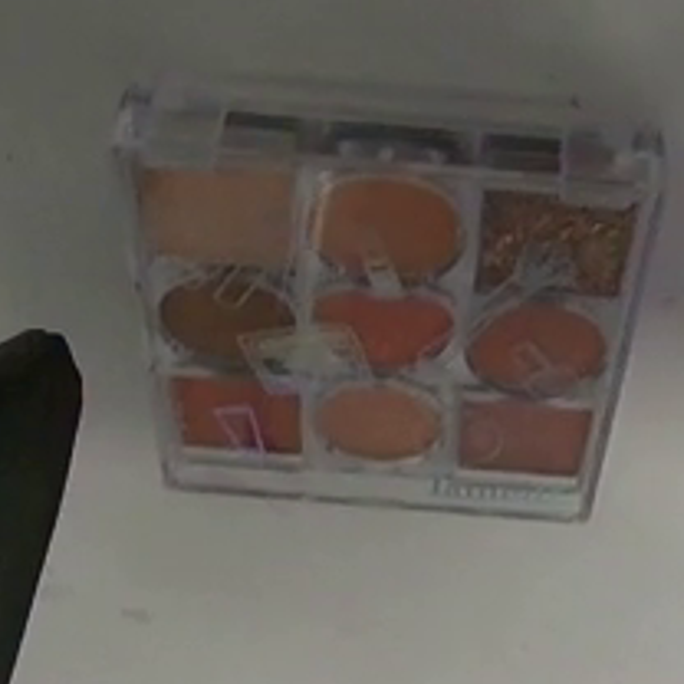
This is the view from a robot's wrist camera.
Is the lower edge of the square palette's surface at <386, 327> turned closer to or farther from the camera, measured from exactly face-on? farther
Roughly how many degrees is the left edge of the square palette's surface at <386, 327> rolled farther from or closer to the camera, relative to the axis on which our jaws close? 3° farther
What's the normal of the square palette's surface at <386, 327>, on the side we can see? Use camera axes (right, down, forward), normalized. [-0.12, 0.76, -0.64]
